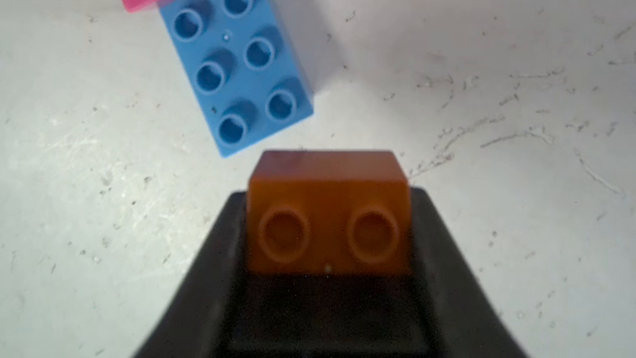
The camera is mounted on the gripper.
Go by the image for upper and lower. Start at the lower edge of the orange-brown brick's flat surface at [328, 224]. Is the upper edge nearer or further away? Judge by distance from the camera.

nearer

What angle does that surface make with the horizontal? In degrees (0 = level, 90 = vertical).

7°

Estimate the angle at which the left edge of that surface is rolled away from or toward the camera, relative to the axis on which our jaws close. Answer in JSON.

{"direction": "none", "degrees": 0}

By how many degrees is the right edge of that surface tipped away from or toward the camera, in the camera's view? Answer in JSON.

{"direction": "none", "degrees": 0}

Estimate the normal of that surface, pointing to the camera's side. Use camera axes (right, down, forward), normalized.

(-0.02, 0.30, -0.95)

